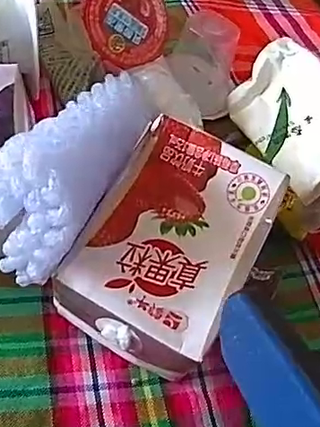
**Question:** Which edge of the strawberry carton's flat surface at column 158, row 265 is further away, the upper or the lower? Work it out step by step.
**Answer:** Normal (right, down, forward): [0.26, -0.49, -0.83]
Result: the upper edge

